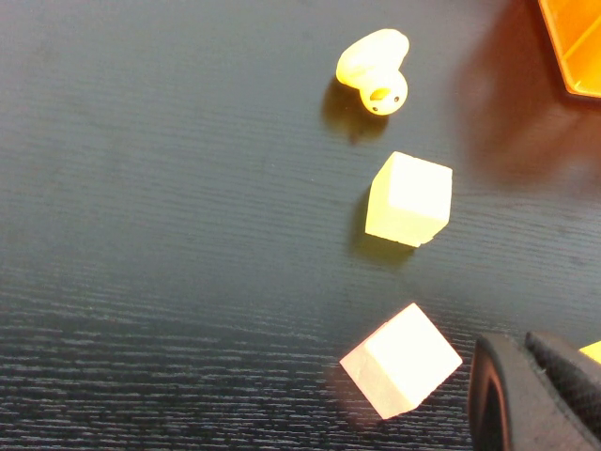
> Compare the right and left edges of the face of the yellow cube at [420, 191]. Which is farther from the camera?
the right edge
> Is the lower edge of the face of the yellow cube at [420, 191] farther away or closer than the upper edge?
closer
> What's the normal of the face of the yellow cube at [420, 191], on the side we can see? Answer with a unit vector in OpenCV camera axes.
[0.25, -0.47, -0.85]
